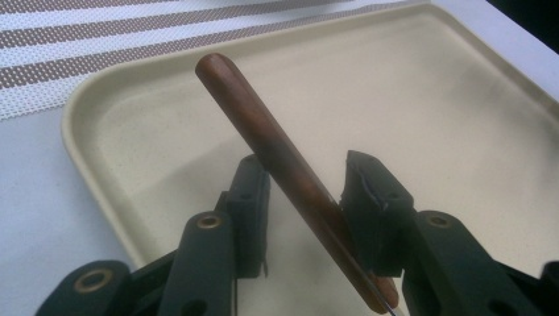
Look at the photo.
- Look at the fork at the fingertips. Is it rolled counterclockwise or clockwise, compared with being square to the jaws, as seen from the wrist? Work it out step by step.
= Ends: upper (207, 54); lower (386, 313)
Axis, lower to upper (right, down, forward): x=-0.56, y=-0.81, z=-0.18
Fingers: x=0.00, y=-0.30, z=0.95
Result: counterclockwise
